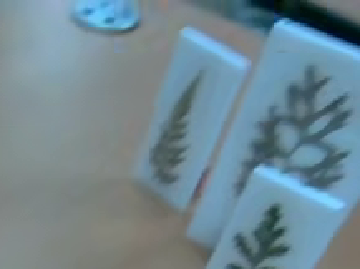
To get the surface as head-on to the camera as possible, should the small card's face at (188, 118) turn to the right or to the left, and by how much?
Turn it 33° right
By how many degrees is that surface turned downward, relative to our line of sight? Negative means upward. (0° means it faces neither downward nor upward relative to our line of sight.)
12
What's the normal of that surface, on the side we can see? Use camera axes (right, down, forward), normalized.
(-0.55, 0.19, -0.81)
